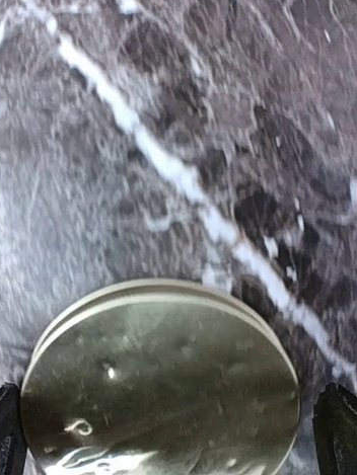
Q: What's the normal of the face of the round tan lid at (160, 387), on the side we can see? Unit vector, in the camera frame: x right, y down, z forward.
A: [0.04, 0.03, -1.00]
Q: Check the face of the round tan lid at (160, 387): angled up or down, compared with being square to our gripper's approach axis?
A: Up.
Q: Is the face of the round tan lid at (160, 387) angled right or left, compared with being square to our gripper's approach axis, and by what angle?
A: 1° right.
